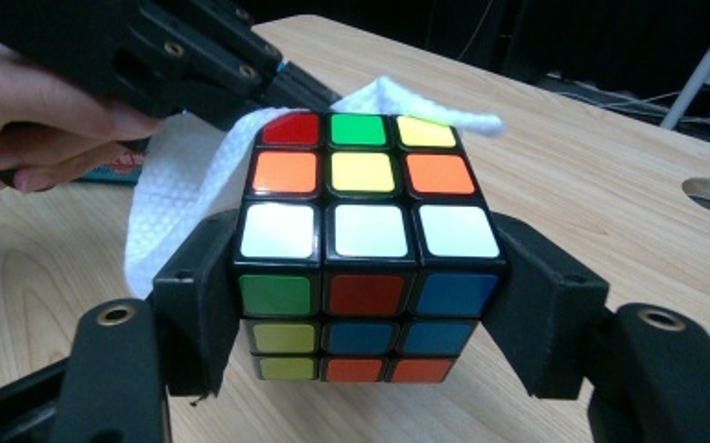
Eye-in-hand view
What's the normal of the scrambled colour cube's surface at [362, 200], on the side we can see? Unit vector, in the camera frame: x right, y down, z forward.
(0.11, -0.62, -0.78)

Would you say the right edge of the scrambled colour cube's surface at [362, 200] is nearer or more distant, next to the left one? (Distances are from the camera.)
more distant

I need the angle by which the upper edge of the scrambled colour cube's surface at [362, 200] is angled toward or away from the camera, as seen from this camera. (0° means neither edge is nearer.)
41° away

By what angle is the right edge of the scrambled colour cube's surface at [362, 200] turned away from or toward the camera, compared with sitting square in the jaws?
2° away

